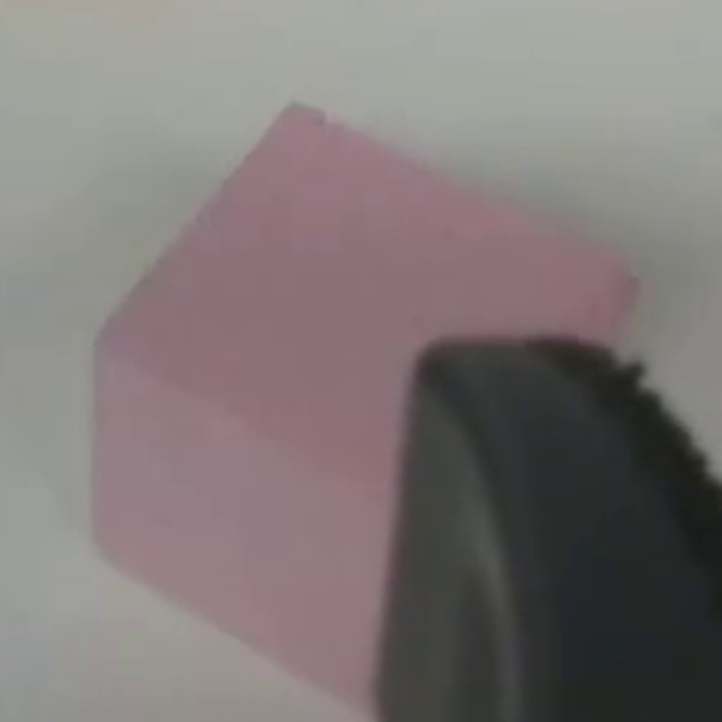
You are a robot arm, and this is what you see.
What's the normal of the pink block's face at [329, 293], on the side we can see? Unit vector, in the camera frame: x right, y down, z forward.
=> [0.06, -0.63, -0.78]
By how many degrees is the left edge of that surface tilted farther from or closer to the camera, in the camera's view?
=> 4 degrees closer.
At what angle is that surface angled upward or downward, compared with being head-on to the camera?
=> 40 degrees up.
